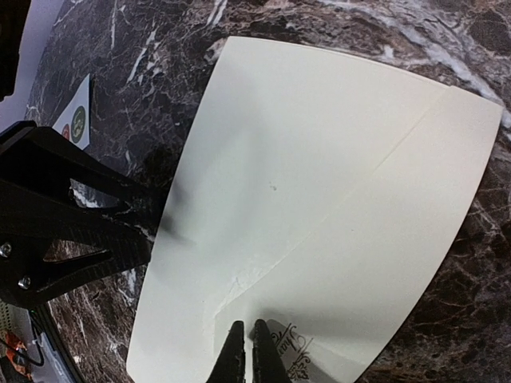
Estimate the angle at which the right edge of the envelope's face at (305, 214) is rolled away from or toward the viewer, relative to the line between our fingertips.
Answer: Toward the viewer by 33 deg.
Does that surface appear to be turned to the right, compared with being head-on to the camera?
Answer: No.
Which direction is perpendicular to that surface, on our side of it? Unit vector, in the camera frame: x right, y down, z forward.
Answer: [-0.53, -0.04, -0.85]
